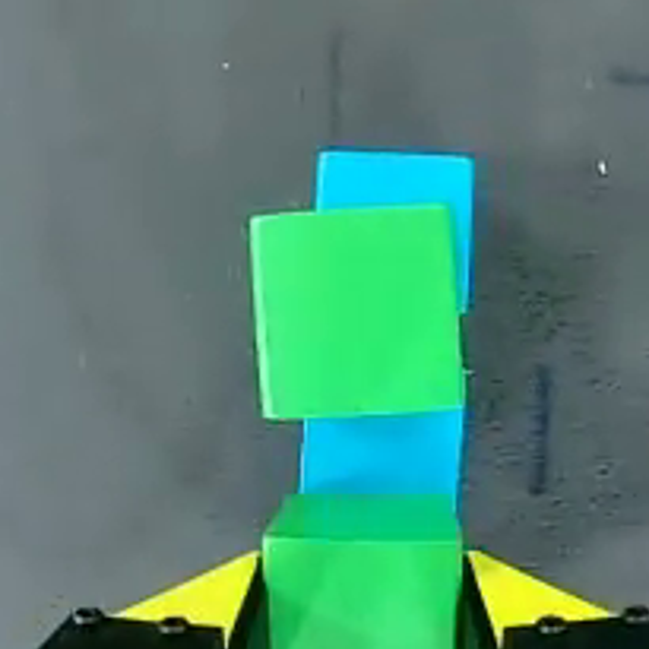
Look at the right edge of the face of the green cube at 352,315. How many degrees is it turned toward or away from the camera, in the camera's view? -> Toward by 4 deg
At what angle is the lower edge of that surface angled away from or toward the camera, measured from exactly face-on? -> 0 deg
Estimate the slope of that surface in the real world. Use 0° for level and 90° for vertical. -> 1 deg
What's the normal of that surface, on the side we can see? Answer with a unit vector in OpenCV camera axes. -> x=-0.11, y=0.02, z=-0.99
